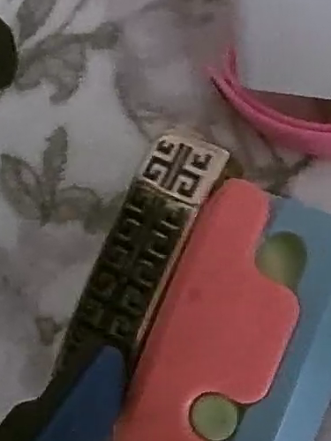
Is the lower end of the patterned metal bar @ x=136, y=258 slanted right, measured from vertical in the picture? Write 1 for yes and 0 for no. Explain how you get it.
Ends: lower x=78, y=382; upper x=200, y=136
Result: 0

